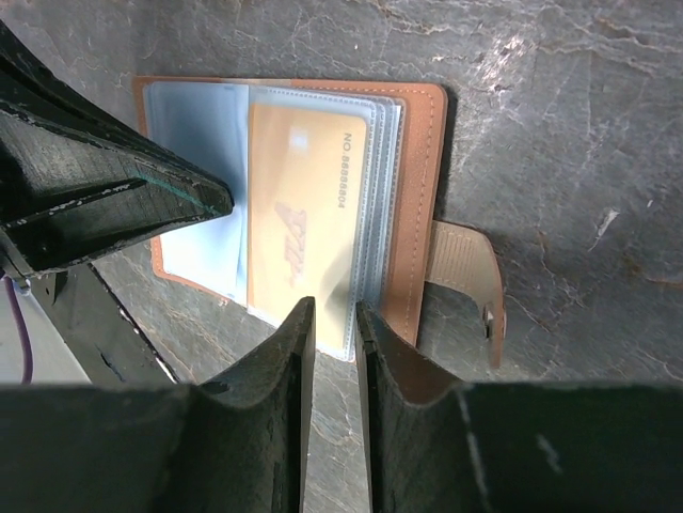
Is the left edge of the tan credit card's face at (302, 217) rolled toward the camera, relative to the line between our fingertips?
no
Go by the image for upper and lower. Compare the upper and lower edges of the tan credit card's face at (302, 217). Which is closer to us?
upper
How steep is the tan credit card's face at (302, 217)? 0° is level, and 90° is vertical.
2 degrees
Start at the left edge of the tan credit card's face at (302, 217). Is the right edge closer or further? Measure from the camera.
closer
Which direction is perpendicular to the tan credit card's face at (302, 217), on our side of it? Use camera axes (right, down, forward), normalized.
[-0.59, 0.25, -0.77]
